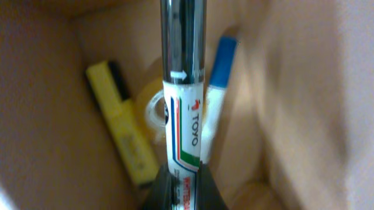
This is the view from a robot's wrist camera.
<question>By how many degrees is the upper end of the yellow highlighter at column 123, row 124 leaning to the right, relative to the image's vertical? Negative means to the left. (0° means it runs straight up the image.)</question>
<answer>-23</answer>
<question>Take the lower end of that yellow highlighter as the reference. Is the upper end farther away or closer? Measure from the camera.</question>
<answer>closer</answer>
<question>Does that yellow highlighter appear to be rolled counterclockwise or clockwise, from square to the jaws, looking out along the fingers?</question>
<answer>counterclockwise</answer>
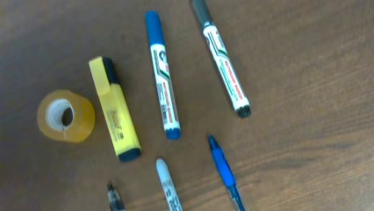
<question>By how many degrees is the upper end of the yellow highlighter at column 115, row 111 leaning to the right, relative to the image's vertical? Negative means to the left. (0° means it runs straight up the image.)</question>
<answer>-18</answer>
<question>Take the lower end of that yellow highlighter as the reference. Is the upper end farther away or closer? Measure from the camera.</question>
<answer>farther away</answer>
